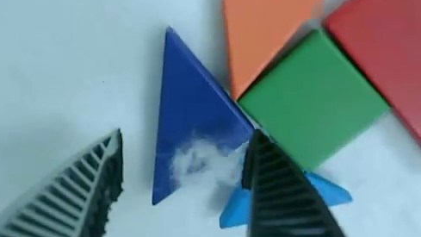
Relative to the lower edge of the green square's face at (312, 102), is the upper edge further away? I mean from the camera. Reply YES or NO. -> NO
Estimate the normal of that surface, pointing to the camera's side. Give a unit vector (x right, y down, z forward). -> x=0.06, y=0.40, z=-0.91
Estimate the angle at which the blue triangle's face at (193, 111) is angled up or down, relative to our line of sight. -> down by 22°
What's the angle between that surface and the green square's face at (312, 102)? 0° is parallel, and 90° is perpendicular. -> 0°
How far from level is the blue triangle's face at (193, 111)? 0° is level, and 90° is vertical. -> 3°
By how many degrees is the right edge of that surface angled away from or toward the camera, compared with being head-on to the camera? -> away by 1°
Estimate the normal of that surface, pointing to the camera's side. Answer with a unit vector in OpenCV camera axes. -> x=0.06, y=0.40, z=-0.92
